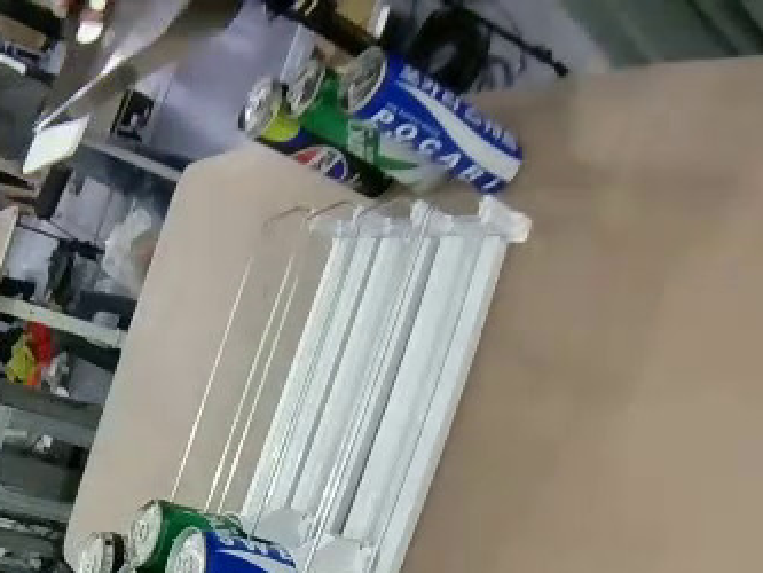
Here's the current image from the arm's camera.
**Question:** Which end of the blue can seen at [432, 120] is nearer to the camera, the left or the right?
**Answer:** The left end

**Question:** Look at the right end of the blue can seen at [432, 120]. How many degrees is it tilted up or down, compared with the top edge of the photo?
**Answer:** Down by 32 degrees

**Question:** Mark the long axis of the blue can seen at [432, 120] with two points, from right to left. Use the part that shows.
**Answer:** [515, 174] and [347, 70]

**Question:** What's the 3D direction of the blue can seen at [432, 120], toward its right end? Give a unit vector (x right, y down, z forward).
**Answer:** [0.76, 0.36, 0.53]

